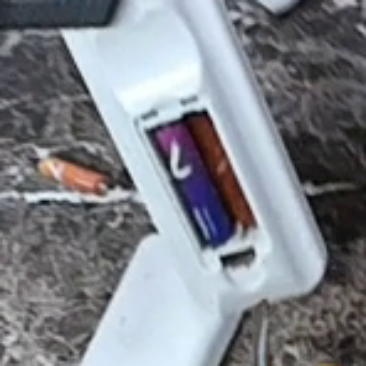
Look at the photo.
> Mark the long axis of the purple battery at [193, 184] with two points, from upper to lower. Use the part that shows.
[165, 124] and [222, 244]
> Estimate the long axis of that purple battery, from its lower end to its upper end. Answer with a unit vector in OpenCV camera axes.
(-0.42, -0.86, -0.29)
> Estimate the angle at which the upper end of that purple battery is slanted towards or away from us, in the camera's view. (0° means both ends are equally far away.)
17 degrees towards
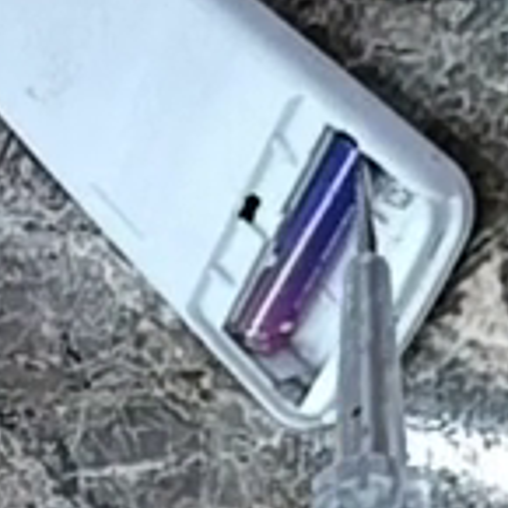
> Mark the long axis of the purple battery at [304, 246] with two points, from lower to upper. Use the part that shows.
[251, 352] and [357, 141]
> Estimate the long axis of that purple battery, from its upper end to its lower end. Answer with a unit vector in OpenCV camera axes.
(-0.39, 0.80, 0.46)
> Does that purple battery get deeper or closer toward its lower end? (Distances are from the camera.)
deeper
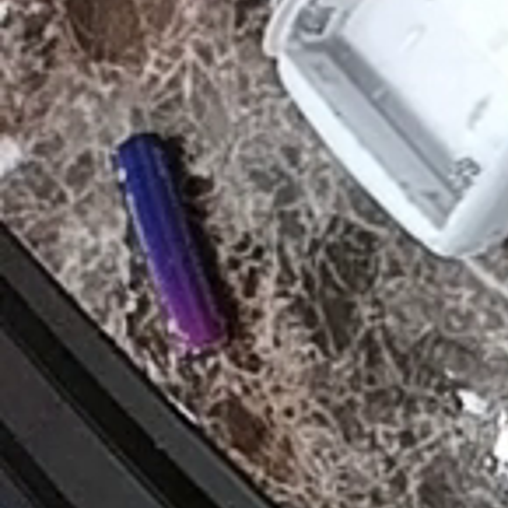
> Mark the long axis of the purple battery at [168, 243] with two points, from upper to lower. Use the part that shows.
[133, 135] and [207, 349]
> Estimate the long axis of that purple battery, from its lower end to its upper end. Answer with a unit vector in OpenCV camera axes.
(-0.37, -0.88, 0.30)
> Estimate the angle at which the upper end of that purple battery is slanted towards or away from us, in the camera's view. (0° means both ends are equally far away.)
20 degrees away
